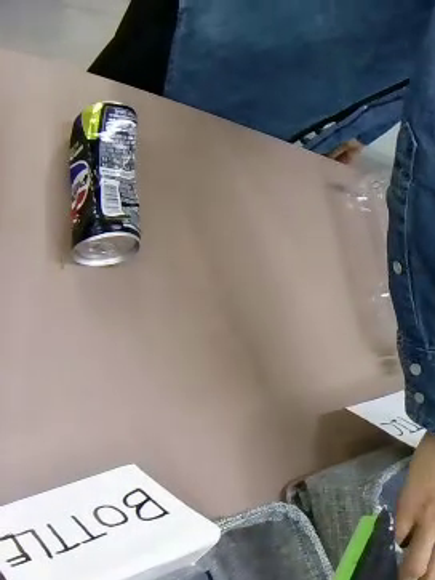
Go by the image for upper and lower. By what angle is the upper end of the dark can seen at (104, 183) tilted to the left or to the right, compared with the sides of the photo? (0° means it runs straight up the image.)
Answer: 2° left
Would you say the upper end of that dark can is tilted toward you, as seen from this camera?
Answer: nope
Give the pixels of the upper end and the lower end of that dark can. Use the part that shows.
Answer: (104, 101) and (109, 266)
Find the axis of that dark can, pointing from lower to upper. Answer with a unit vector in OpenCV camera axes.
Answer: x=-0.17, y=-0.95, z=0.24
